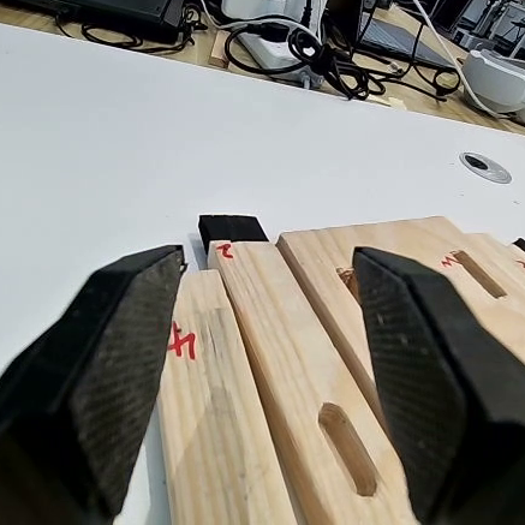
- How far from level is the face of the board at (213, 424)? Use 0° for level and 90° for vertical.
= 2°
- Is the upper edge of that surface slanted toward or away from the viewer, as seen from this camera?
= away from the viewer
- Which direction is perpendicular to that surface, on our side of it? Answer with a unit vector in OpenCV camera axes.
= x=0.21, y=-0.67, z=-0.71
